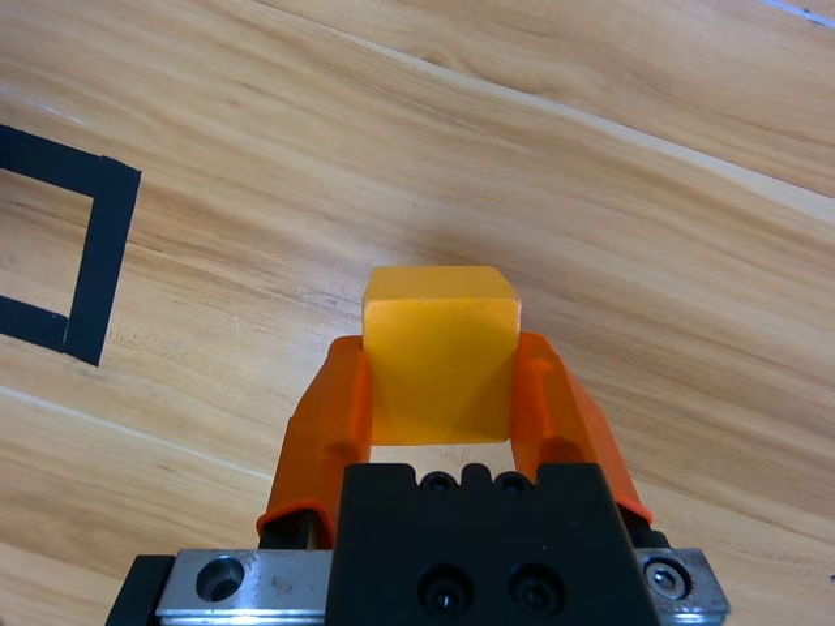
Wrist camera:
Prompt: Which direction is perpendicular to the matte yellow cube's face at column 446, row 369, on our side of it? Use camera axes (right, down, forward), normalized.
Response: (0.00, 0.31, -0.95)

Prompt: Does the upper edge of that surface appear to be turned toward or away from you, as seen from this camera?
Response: Toward

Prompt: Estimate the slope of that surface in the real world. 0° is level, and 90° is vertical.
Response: 9°

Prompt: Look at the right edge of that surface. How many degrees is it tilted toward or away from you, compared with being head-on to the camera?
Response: Away by 4°

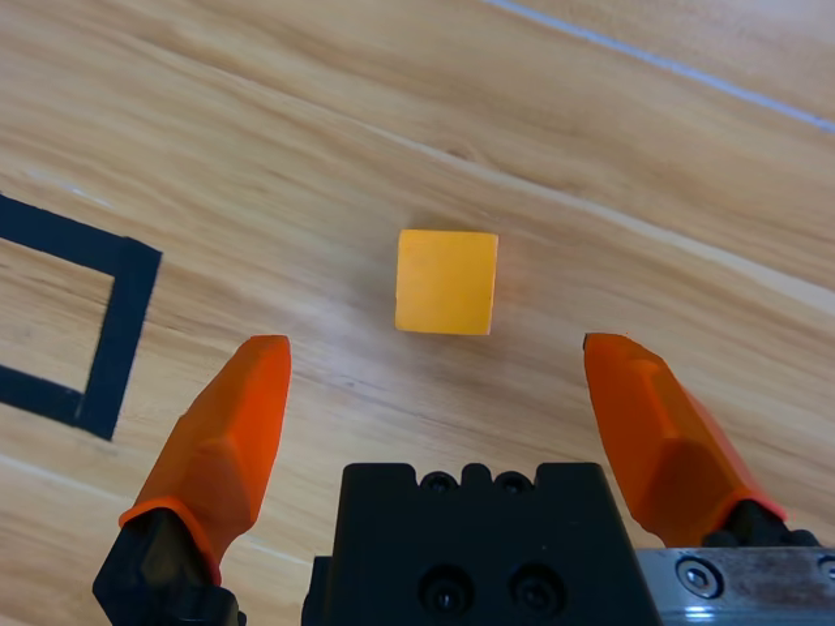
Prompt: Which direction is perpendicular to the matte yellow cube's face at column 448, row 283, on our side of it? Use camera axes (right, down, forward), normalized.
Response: (-0.05, 0.17, -0.98)

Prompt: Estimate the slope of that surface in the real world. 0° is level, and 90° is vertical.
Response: 1°

